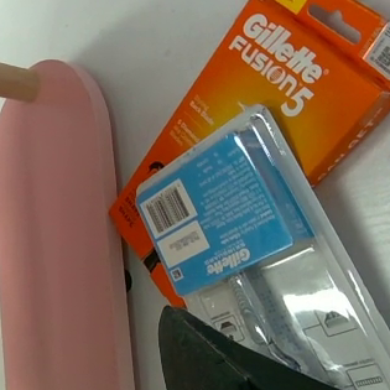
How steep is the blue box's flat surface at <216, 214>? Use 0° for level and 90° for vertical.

10 degrees

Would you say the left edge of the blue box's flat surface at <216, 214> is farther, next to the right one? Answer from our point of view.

yep

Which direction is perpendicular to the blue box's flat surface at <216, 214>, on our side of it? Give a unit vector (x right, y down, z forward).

(-0.50, 0.06, -0.86)

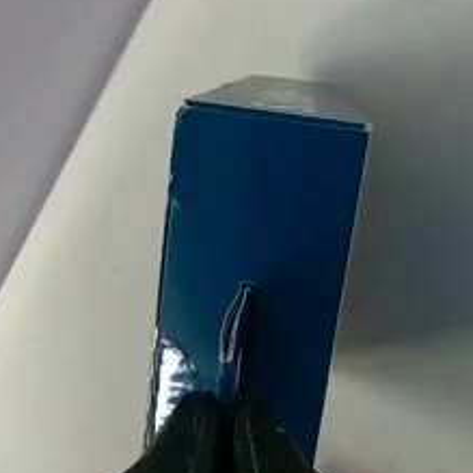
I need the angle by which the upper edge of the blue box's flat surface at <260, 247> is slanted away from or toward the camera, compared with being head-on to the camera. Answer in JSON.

{"direction": "toward", "degrees": 7}

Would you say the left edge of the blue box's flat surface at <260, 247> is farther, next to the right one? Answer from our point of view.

yep

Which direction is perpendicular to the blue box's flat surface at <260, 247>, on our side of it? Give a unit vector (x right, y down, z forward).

(-0.22, 0.10, -0.97)

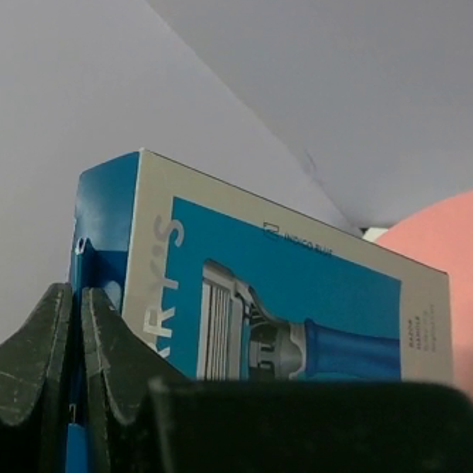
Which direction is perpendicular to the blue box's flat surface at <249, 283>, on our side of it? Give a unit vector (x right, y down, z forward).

(0.78, -0.07, -0.62)

